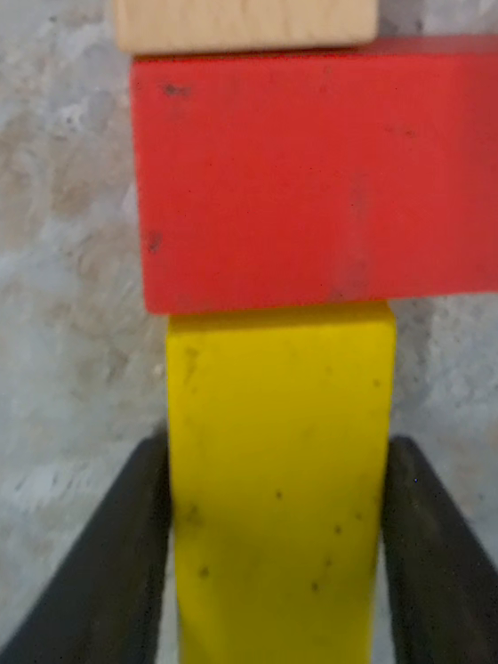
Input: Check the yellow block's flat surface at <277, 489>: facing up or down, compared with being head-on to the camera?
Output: Down
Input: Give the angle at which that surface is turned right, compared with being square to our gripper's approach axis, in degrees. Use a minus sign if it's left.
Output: 6
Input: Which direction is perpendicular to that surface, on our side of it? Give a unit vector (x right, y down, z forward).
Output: x=0.04, y=0.54, z=-0.84
